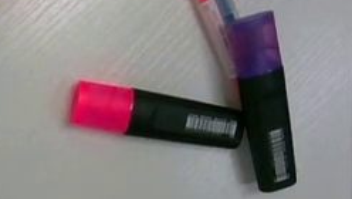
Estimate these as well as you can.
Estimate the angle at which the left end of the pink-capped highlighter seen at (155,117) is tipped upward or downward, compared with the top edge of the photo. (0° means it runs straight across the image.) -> 10 deg upward
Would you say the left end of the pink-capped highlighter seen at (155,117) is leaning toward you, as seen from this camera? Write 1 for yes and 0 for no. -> 1
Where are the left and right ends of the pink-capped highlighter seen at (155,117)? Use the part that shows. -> (72,103) and (243,132)
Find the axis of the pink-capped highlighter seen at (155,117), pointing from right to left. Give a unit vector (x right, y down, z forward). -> [-0.90, -0.18, -0.39]
